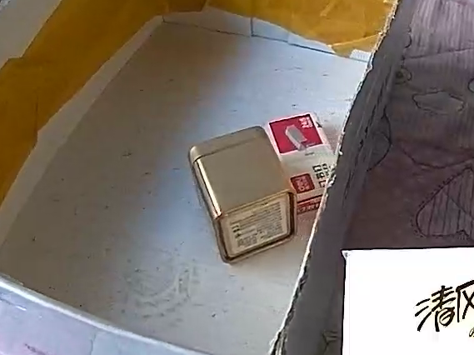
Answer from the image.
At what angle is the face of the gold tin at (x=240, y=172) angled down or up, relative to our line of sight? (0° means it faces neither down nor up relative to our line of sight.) Up by 35°
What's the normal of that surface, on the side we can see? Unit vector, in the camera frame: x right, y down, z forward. (-0.07, -0.57, -0.82)
